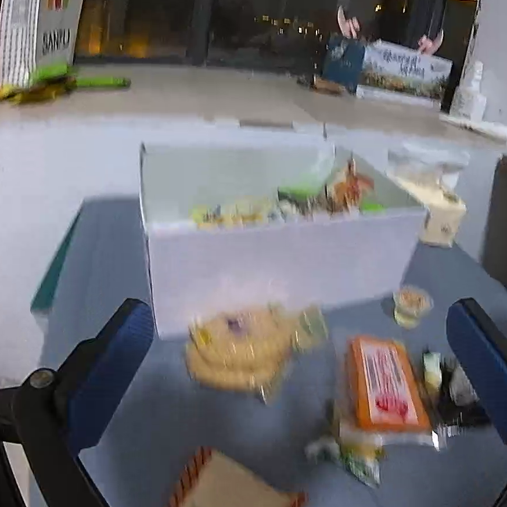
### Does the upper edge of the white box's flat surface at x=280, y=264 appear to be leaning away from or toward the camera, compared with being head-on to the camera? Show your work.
Normal (right, down, forward): (0.31, 0.60, -0.74)
Result: toward

